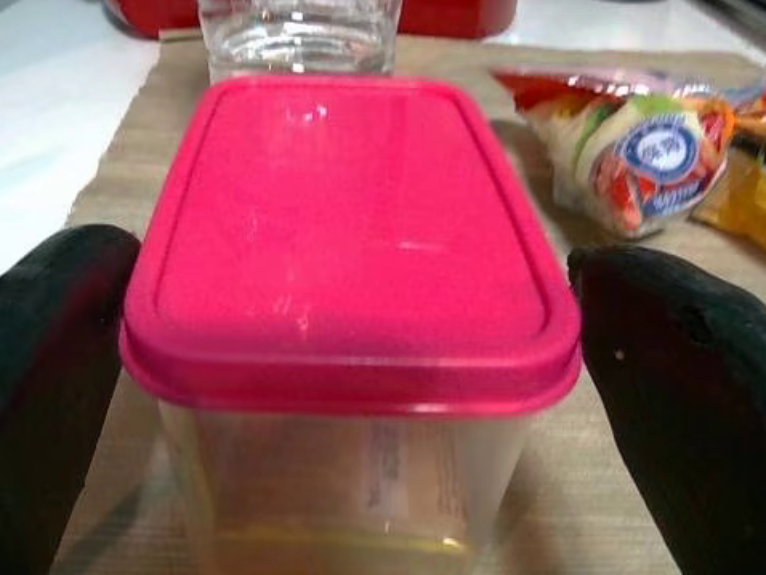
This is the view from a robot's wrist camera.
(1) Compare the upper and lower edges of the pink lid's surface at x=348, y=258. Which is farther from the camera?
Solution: upper
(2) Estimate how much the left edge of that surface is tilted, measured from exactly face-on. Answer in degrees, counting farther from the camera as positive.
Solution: -5
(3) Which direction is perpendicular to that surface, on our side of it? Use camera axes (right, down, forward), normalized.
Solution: [0.08, -0.76, -0.64]
